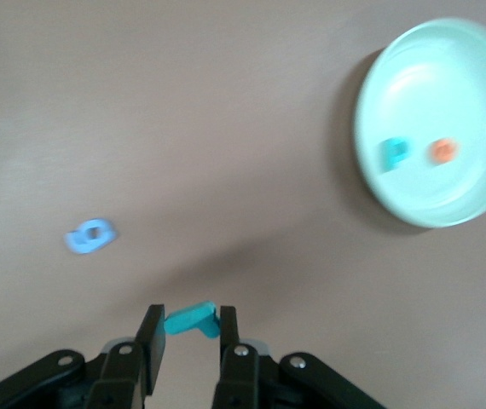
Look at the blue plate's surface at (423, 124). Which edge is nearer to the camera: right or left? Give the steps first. Normal (right, down, forward): (0.31, 0.05, -0.95)
Result: The left edge.
